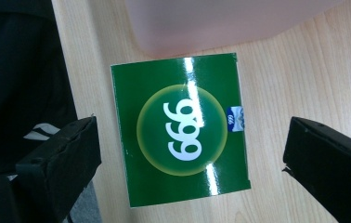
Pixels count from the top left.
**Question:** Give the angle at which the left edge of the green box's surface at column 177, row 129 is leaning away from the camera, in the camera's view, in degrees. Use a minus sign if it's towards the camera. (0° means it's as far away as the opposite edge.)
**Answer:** -5

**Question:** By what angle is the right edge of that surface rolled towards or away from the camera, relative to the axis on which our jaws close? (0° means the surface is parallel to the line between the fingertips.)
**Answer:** away by 3 degrees

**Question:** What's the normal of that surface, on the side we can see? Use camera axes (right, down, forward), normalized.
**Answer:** (0.08, 0.01, -1.00)

